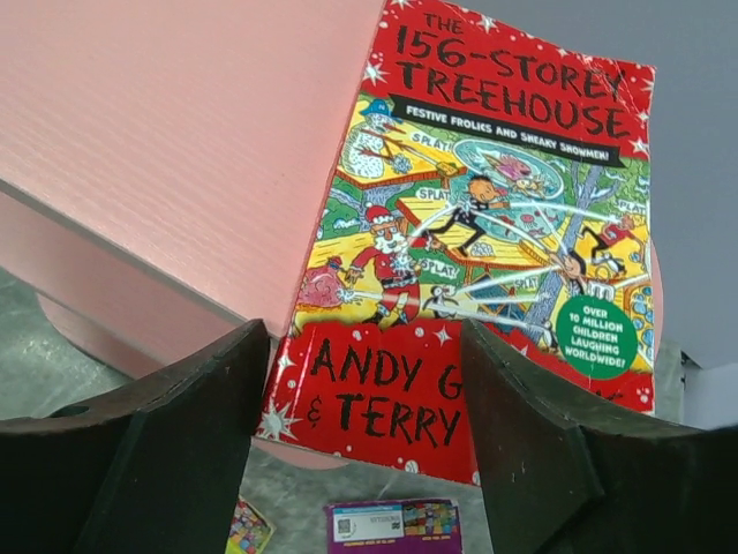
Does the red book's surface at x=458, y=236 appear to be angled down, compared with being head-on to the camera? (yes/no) no
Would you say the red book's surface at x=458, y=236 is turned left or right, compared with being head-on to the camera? right
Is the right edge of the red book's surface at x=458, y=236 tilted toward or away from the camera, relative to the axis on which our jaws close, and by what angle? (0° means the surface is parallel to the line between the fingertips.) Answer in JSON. {"direction": "away", "degrees": 10}
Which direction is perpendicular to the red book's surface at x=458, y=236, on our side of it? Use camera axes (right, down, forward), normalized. [0.15, -0.31, -0.94]
